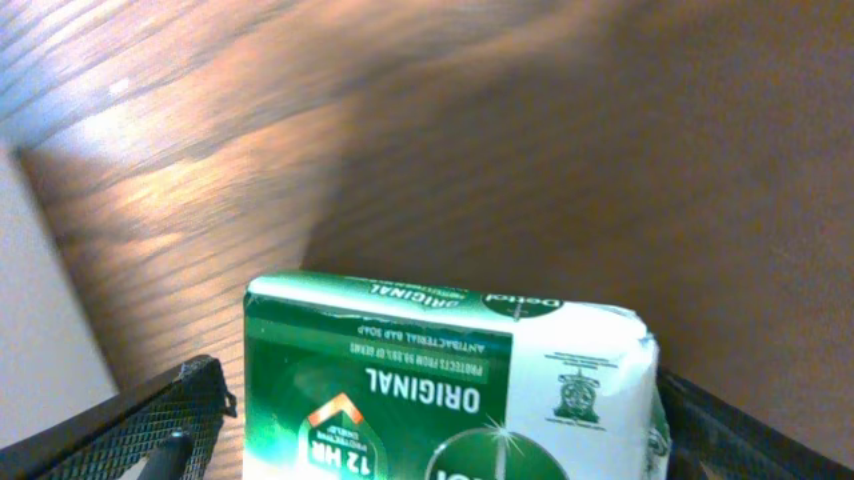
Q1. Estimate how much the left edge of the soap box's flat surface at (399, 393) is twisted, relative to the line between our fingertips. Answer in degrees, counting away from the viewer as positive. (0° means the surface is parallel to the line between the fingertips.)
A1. 17

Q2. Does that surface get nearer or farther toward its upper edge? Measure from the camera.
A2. nearer

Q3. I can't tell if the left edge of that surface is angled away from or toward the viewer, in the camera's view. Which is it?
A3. away

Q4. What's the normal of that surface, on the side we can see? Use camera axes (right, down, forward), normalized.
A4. (-0.29, 0.08, -0.95)

